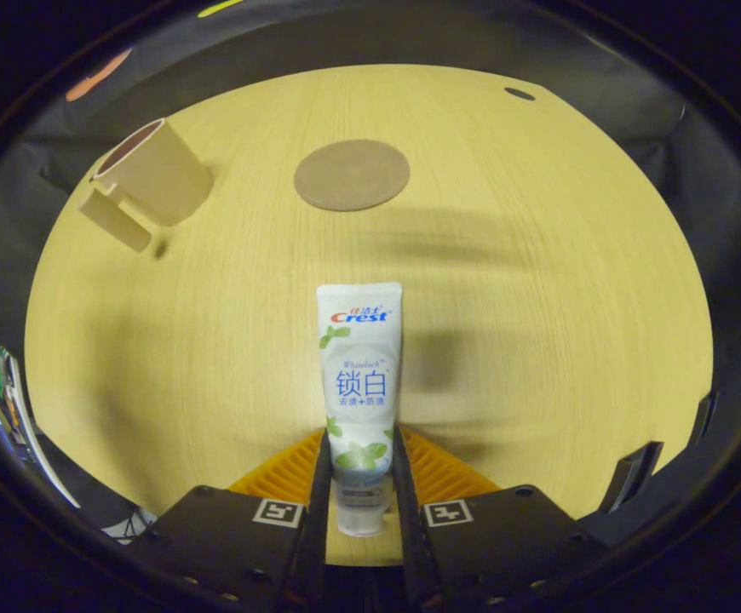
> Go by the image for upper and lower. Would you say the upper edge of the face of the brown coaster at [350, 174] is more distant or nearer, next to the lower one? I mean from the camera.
More distant
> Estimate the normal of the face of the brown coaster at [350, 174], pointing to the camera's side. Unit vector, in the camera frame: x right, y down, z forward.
(-0.06, -0.22, -0.97)
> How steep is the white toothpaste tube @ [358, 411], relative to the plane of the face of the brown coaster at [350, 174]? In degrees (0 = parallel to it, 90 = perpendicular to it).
10 degrees
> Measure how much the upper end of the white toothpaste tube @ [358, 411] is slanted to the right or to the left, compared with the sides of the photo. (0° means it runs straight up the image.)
3 degrees to the left
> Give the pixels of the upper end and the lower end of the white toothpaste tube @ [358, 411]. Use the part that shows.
[353, 283] and [365, 536]
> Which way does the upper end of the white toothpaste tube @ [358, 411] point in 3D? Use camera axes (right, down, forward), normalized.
(-0.03, -1.00, 0.06)
